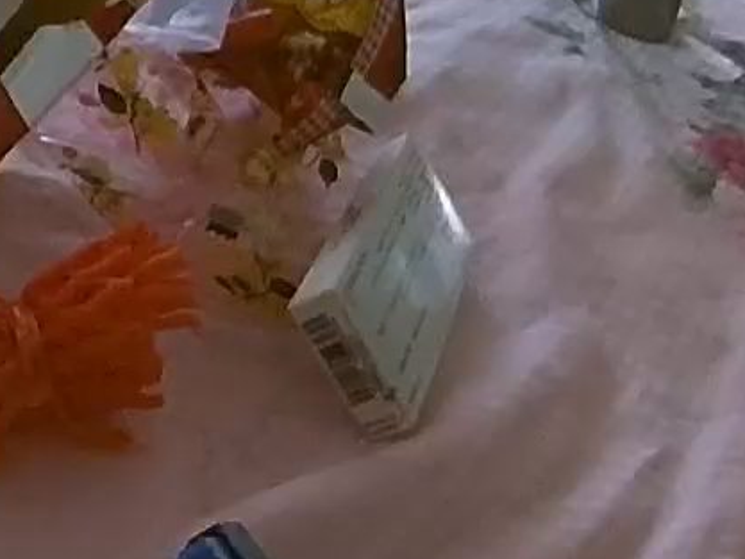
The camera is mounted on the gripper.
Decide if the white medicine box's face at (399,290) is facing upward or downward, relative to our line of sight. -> upward
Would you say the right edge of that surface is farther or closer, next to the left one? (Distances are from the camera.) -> farther
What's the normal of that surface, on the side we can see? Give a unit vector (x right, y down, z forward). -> x=0.81, y=-0.35, z=-0.46
